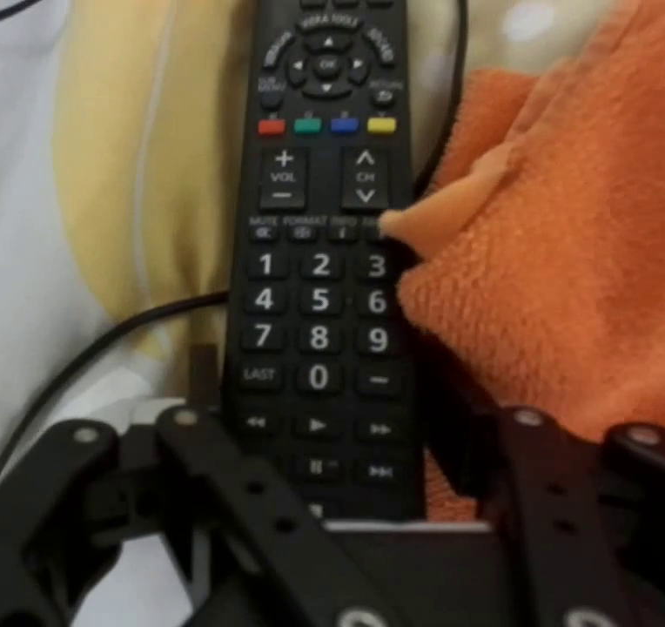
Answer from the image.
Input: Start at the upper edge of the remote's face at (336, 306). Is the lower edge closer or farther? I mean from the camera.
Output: Closer
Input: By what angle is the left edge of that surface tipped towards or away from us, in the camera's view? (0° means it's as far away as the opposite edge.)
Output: 5 degrees towards us
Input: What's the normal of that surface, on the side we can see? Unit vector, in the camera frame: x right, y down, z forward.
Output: (0.07, -0.30, -0.95)
